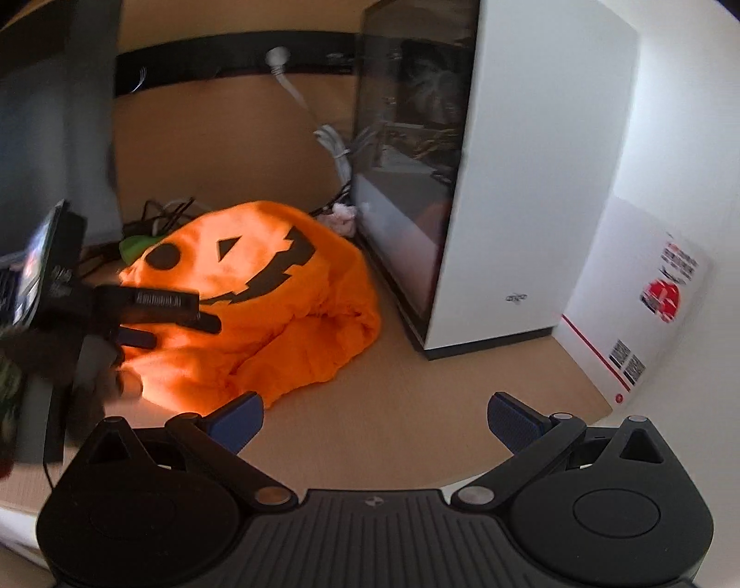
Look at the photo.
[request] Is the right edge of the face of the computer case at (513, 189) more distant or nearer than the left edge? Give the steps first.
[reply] Normal (right, down, forward): x=0.27, y=0.56, z=-0.78
Result: More distant
